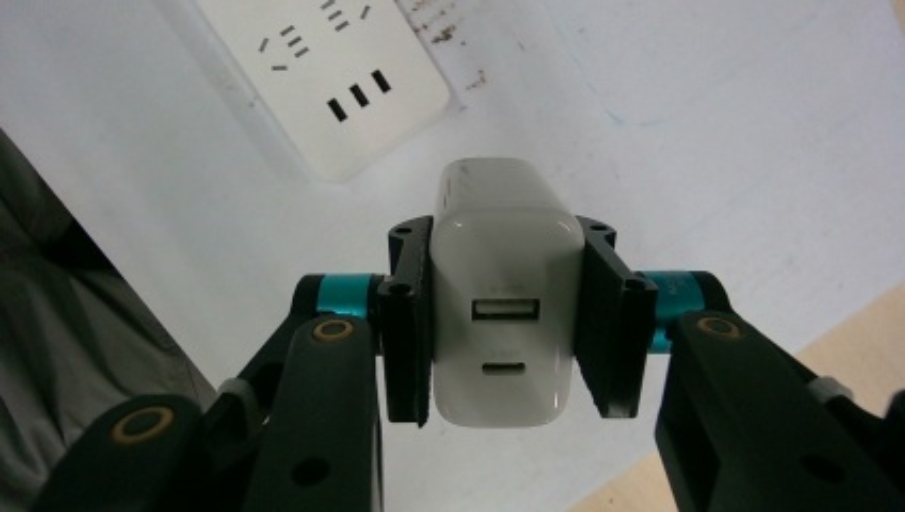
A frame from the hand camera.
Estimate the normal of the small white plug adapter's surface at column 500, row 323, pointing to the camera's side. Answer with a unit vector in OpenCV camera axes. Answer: [0.00, 0.32, -0.95]
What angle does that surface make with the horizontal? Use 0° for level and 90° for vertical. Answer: 14°
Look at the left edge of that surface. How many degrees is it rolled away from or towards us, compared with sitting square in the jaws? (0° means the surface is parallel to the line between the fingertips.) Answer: 0°
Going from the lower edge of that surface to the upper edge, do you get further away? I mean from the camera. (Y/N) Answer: N
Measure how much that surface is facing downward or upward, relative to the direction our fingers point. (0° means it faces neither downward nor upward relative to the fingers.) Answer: Downward by 1°
